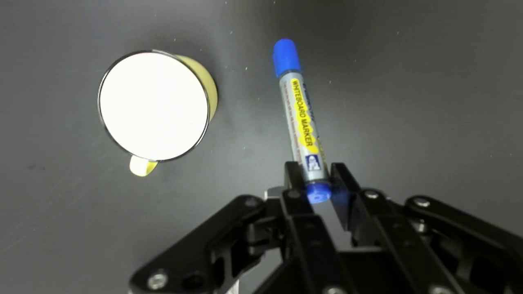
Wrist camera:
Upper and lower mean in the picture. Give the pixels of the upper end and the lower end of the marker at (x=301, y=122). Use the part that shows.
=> (x=280, y=39) and (x=322, y=202)
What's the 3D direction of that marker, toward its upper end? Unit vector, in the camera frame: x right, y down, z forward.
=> (-0.13, -0.82, 0.56)
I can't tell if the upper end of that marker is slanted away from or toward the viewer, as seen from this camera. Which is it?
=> away
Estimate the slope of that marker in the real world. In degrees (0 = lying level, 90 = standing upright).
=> 51 deg
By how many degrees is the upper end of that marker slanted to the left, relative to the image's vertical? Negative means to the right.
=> 15
